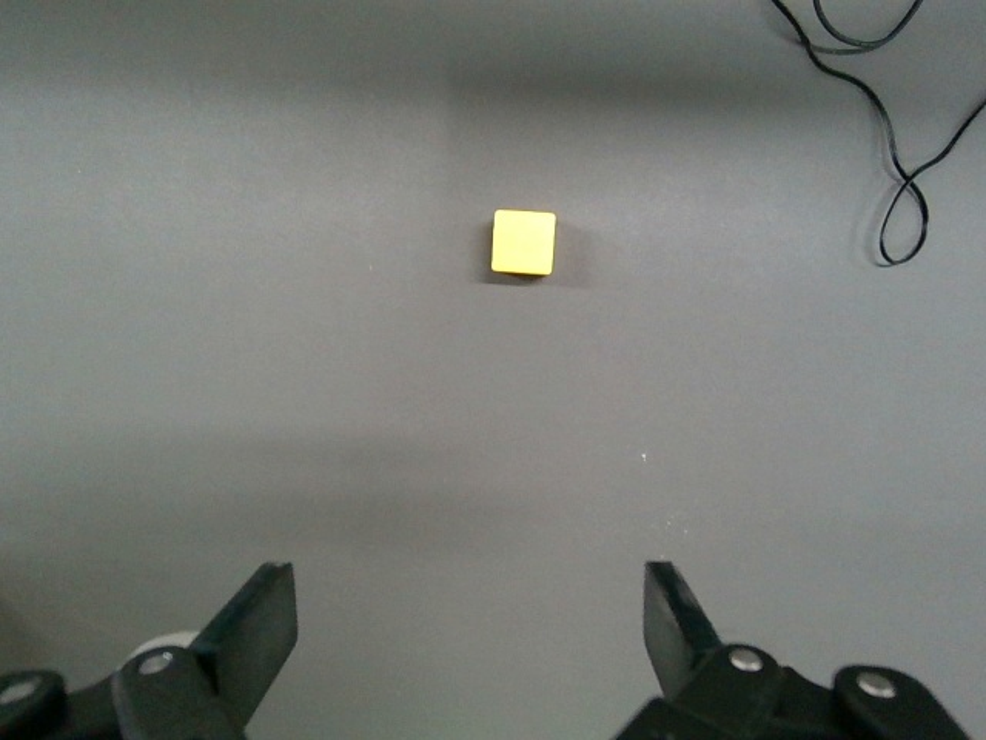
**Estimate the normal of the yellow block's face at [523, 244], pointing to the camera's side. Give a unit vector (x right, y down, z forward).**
[-0.02, 0.16, -0.99]

